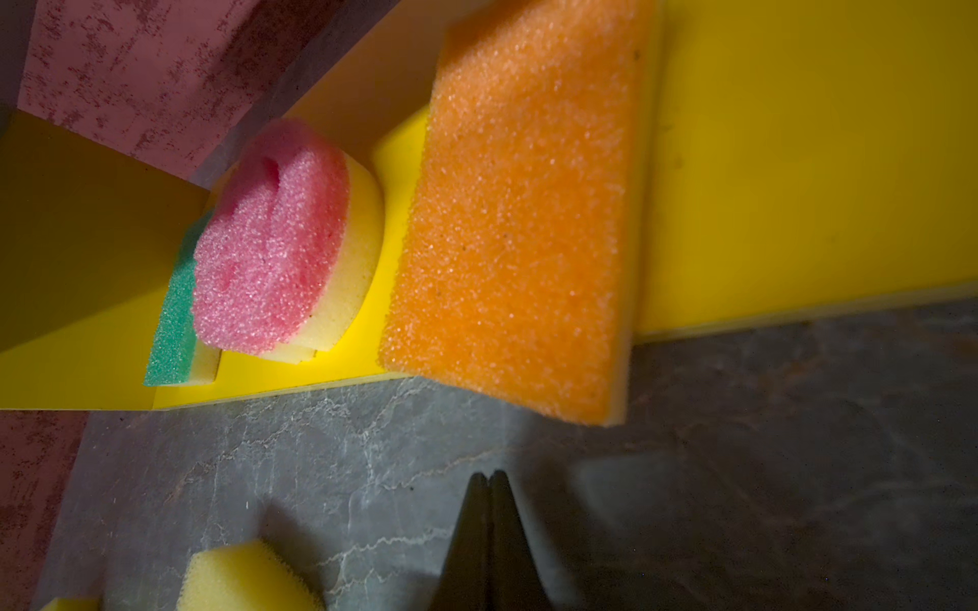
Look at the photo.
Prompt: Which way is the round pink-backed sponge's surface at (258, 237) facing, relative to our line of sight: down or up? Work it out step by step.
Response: Normal (right, down, forward): [-0.52, -0.22, -0.83]
Result: up

